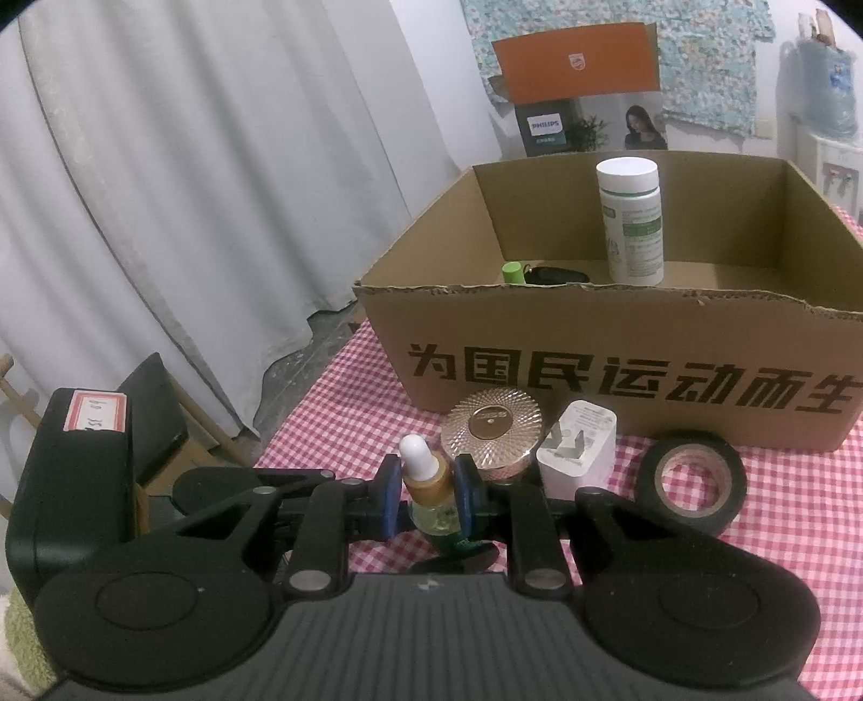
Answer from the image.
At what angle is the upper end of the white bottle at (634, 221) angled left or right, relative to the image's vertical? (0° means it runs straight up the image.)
5° left.
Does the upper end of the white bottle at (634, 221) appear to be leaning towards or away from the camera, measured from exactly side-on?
Towards.
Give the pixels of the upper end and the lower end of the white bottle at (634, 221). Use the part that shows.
(627, 156) and (638, 286)
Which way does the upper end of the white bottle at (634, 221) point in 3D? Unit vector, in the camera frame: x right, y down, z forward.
x=-0.30, y=-0.75, z=-0.58
